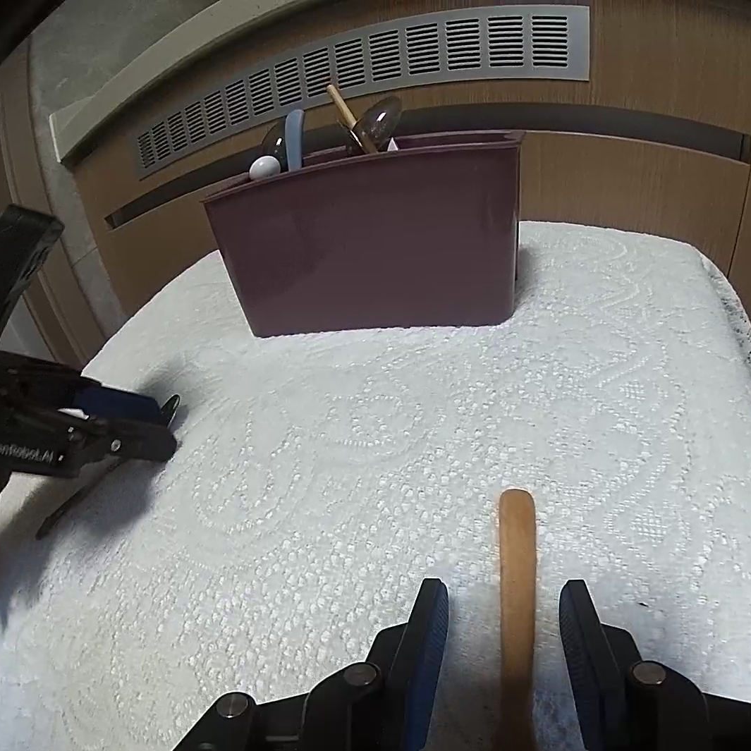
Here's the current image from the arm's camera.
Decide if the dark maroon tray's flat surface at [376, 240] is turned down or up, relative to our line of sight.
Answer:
down
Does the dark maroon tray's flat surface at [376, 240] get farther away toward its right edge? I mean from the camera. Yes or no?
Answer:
no
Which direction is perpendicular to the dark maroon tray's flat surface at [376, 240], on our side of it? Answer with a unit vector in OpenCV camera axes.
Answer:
x=-0.28, y=0.63, z=-0.73
